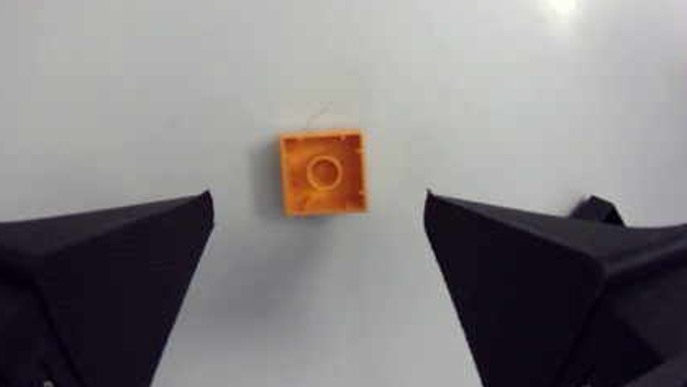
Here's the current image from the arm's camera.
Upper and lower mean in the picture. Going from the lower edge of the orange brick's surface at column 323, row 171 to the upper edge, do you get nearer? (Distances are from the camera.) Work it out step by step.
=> Normal (right, down, forward): x=0.01, y=0.24, z=-0.97
Result: Yep
